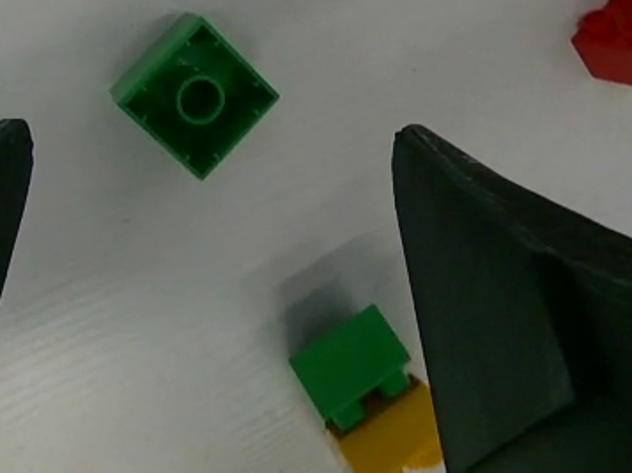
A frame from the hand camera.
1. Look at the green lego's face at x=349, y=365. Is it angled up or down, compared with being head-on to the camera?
up
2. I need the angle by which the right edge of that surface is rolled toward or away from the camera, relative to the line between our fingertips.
toward the camera by 7°
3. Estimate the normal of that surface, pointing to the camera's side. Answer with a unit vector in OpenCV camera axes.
[-0.01, -0.33, -0.94]
